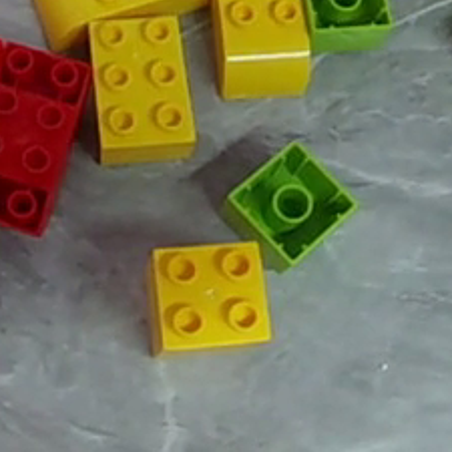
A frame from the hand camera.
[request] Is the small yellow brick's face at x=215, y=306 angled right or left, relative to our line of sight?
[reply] right
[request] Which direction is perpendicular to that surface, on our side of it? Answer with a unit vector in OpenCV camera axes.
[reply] (0.16, -0.20, -0.97)
